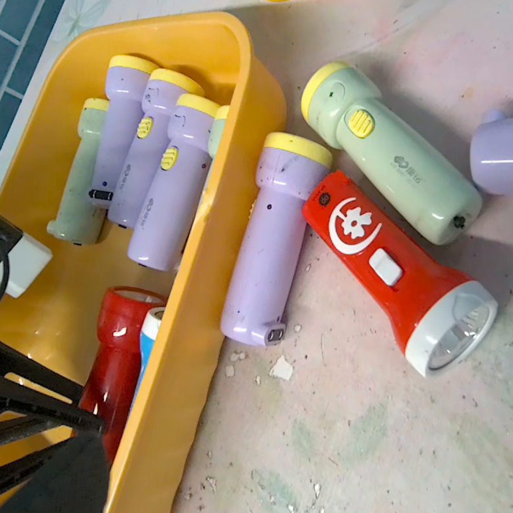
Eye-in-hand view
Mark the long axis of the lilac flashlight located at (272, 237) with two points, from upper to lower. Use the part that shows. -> (297, 136) and (246, 344)
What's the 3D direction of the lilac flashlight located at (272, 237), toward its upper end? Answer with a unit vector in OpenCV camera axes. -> [0.25, -0.96, -0.07]
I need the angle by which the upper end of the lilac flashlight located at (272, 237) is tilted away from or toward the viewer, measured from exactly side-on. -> Toward the viewer by 2 degrees.
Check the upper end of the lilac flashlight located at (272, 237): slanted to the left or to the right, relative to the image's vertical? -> To the right.
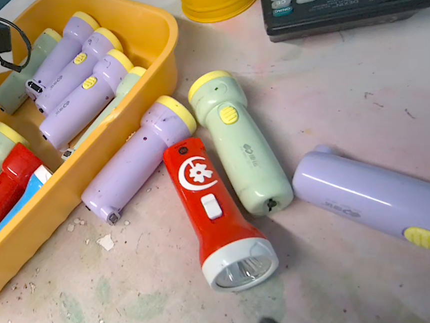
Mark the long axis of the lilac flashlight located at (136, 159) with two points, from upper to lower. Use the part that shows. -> (180, 103) and (94, 214)
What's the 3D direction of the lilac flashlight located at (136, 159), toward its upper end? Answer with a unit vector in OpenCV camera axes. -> [0.58, -0.77, 0.27]
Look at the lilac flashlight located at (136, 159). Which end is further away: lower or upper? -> The upper end.
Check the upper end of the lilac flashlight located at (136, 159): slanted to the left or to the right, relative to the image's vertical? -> To the right.
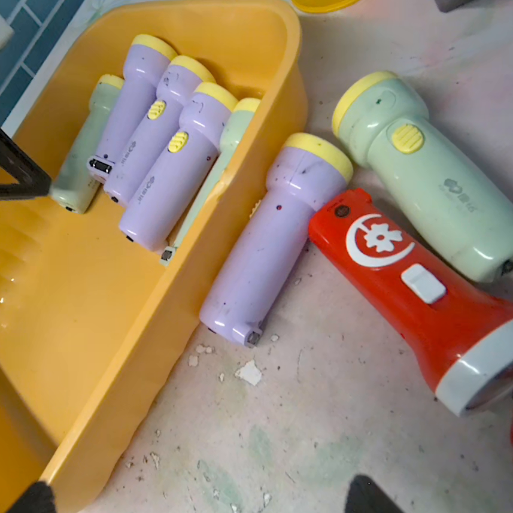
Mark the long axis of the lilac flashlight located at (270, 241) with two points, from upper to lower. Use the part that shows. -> (323, 140) and (221, 336)
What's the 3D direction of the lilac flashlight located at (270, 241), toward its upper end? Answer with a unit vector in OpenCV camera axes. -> [0.48, -0.87, 0.10]
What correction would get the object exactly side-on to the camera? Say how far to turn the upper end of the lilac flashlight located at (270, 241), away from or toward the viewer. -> Turn it toward the viewer by 9 degrees.
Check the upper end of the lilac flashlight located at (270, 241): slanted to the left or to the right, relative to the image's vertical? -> To the right.
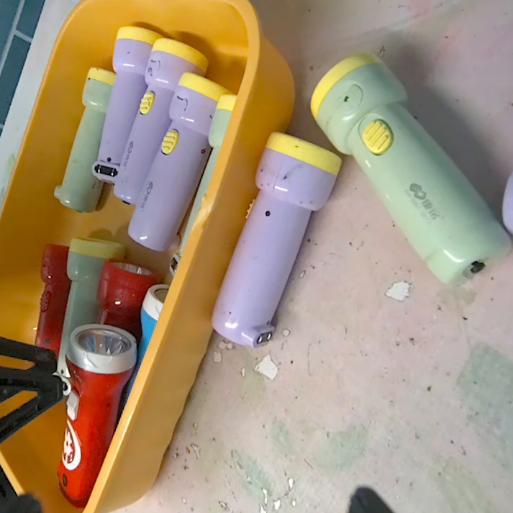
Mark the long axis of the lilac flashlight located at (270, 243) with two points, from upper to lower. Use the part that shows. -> (309, 142) and (232, 341)
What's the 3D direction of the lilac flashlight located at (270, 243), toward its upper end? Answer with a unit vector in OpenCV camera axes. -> [0.37, -0.91, -0.19]
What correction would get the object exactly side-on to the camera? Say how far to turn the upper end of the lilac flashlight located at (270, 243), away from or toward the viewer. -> Turn it away from the viewer by 10 degrees.
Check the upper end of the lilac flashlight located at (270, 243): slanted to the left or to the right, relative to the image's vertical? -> To the right.
